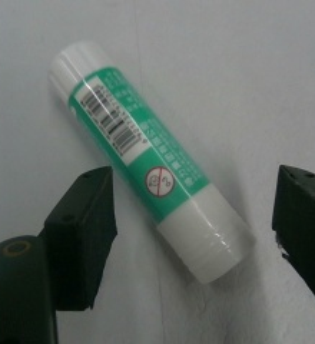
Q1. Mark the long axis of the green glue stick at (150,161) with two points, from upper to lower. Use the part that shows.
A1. (63,50) and (233,266)

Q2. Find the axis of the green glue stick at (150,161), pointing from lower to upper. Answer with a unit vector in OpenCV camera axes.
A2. [-0.61, -0.78, 0.14]

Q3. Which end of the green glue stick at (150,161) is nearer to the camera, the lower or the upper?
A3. Lower.

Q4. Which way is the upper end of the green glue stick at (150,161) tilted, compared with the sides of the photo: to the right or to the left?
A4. Left.

